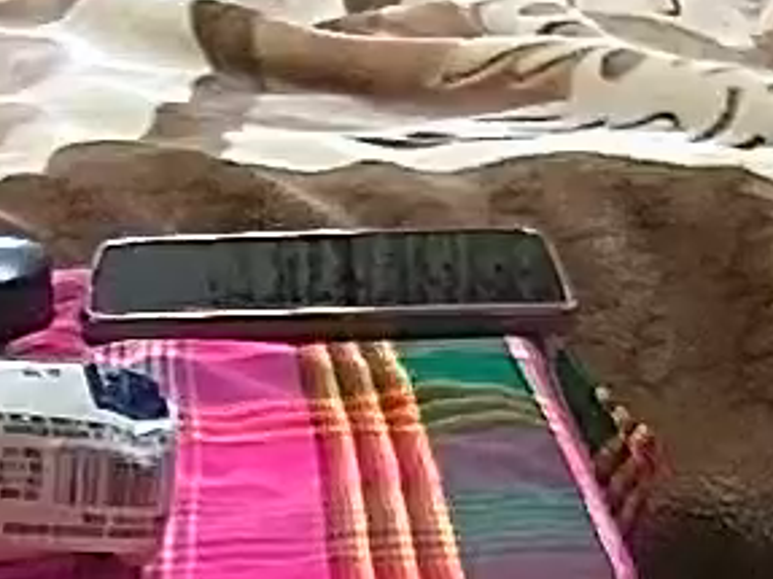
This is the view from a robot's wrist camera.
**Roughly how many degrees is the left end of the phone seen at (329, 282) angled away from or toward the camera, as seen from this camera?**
2 degrees toward.

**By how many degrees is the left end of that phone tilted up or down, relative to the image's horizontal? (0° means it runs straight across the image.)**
2 degrees down.

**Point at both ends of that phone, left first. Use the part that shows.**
(85, 294) and (571, 277)

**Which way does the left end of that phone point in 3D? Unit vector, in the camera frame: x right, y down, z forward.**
x=-1.00, y=0.04, z=-0.07

